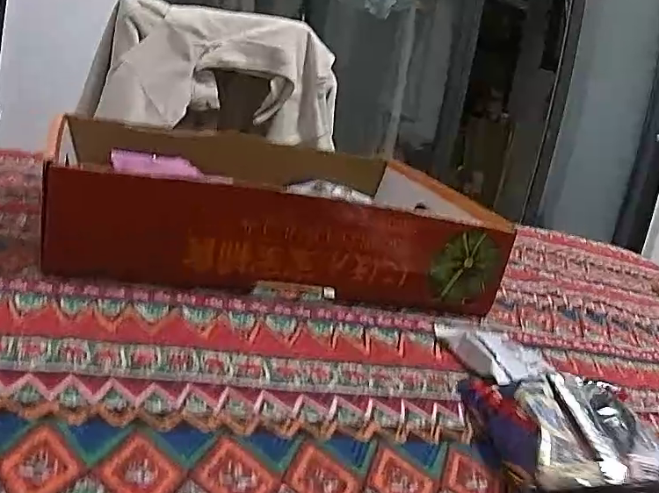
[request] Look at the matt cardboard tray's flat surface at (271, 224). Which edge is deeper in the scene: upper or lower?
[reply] The lower edge.
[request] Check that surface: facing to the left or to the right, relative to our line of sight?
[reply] To the right.
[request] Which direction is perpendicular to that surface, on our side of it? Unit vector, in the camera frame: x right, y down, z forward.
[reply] (0.33, 0.38, -0.87)
